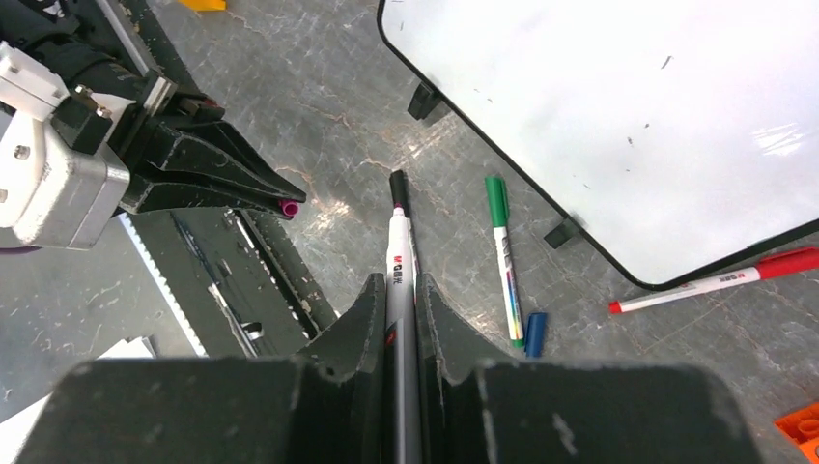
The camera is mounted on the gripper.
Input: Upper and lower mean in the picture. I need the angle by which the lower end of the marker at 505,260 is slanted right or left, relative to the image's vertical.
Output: right by 8°
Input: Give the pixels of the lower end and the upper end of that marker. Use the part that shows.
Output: 517,347 and 493,176
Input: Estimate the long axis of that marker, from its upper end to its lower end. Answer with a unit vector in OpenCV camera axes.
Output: (0.15, 0.99, 0.02)
